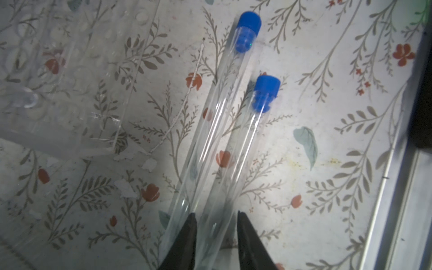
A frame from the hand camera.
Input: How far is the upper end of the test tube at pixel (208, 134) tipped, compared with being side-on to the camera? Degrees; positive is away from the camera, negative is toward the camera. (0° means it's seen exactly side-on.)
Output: 1
